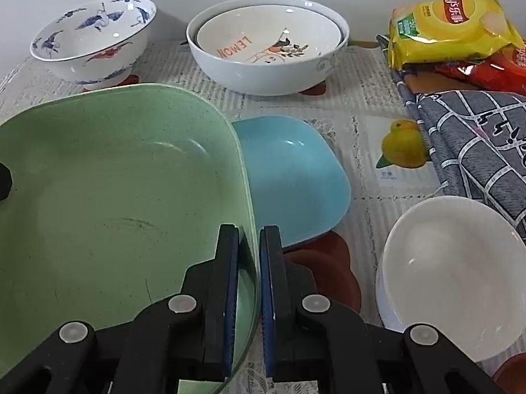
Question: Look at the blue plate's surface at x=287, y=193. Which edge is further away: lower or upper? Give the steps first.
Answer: Normal (right, down, forward): [-0.04, -0.56, -0.83]
Result: Upper.

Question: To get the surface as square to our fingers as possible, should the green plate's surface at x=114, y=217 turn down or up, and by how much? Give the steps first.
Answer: Normal (right, down, forward): [-0.06, -0.35, -0.93]
Fingers: [-0.04, -0.39, 0.92]
Result: Turn it down by 44 degrees.

